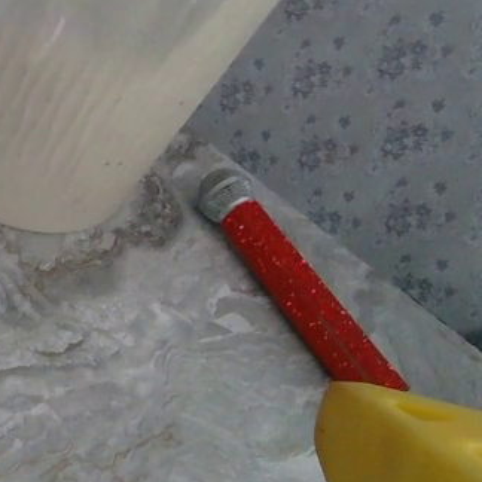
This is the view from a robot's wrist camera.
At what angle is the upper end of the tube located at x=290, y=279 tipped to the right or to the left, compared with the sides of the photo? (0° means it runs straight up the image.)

39 deg to the left

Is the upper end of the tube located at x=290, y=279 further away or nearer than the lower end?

Further away

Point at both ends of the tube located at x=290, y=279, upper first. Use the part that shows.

x=206, y=175 and x=387, y=401

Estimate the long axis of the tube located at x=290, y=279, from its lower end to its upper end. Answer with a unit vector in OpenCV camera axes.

(-0.56, -0.77, 0.32)

